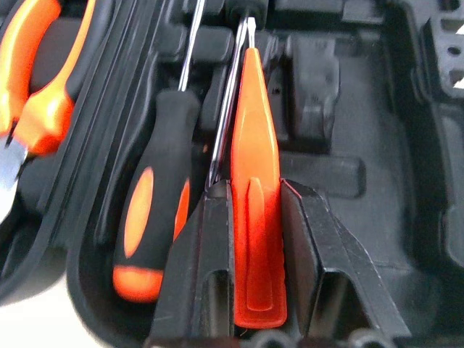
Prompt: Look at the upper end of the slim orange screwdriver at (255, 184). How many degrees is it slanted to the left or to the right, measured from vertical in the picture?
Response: 1° to the left

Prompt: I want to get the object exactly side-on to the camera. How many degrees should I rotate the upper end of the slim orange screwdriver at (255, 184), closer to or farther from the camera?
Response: turn it 16° closer to the camera

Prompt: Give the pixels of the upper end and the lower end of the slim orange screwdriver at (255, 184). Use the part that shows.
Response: (251, 45) and (258, 328)

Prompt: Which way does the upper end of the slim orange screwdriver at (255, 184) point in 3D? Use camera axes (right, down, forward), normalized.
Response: x=0.00, y=-0.97, z=0.26

